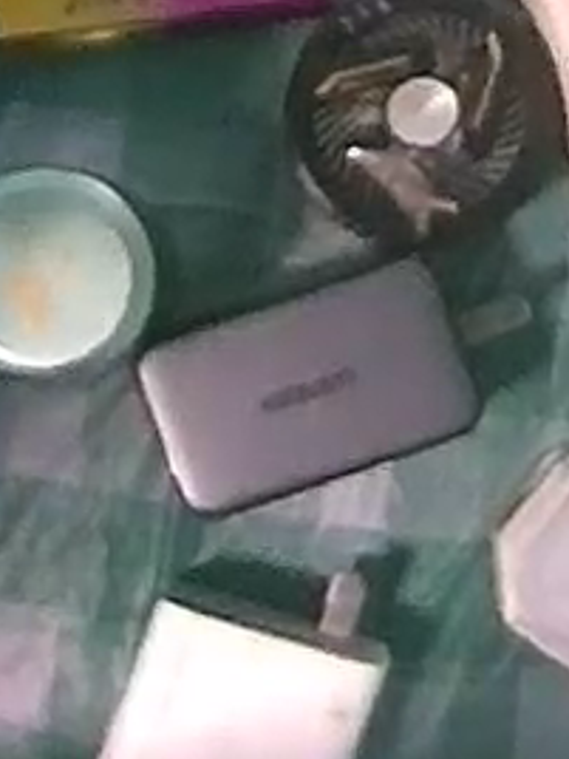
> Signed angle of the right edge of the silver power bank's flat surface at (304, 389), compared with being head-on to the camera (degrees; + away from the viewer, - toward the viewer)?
-1
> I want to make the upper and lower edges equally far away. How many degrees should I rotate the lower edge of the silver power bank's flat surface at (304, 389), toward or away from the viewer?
Turn it 5 degrees toward the viewer.
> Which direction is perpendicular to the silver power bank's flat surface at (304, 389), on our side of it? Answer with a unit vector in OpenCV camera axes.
(-0.03, 0.07, -1.00)
